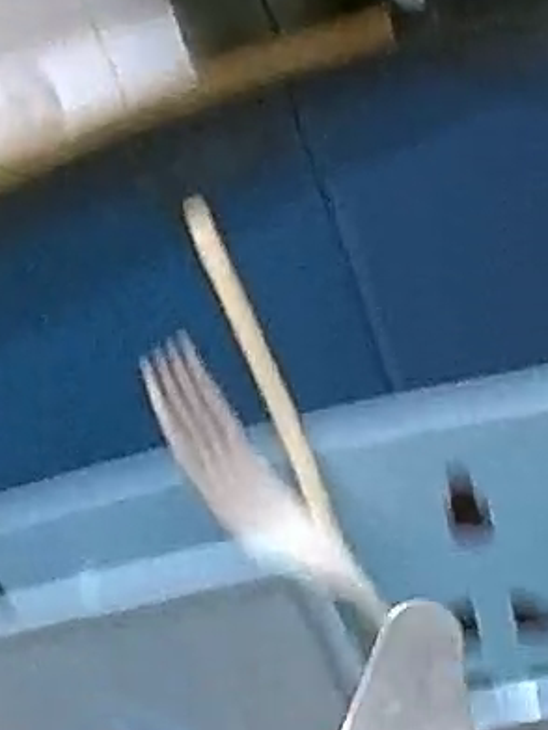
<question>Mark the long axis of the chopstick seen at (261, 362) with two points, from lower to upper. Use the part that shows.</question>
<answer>(332, 529) and (189, 197)</answer>
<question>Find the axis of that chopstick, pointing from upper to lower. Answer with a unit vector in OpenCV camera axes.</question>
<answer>(0.38, 0.91, -0.19)</answer>
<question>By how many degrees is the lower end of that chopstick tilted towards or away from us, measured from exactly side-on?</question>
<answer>12 deg towards us</answer>
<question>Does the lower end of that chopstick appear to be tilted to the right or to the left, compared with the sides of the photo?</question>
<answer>to the right</answer>
